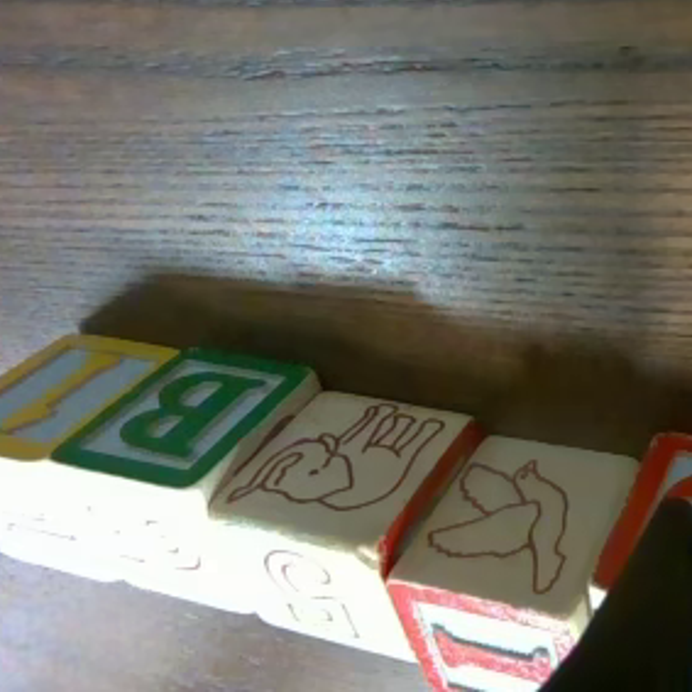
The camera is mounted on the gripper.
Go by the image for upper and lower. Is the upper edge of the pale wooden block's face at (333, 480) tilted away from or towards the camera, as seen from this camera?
away from the camera
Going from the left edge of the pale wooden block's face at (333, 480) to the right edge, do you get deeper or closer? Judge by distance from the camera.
closer
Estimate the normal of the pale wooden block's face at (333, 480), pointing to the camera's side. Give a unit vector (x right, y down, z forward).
(-0.27, -0.79, -0.55)
